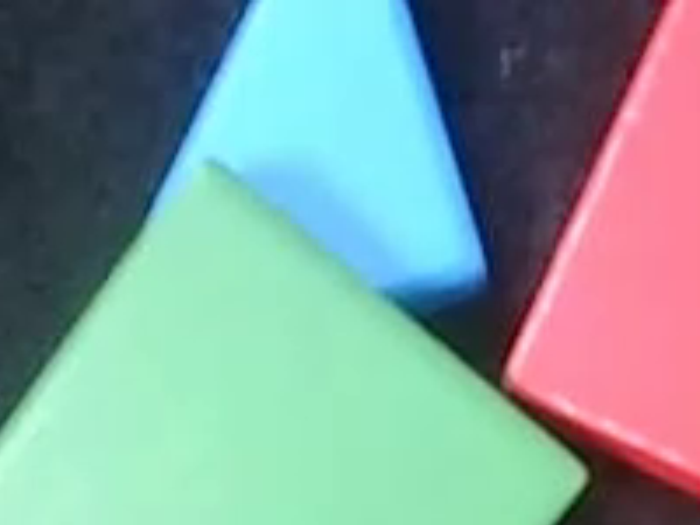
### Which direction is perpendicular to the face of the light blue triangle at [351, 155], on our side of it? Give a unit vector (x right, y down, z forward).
[-0.14, -0.24, -0.96]

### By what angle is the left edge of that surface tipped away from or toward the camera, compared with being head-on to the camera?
8 deg away from the camera

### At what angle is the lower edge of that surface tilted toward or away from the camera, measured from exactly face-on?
17 deg toward the camera

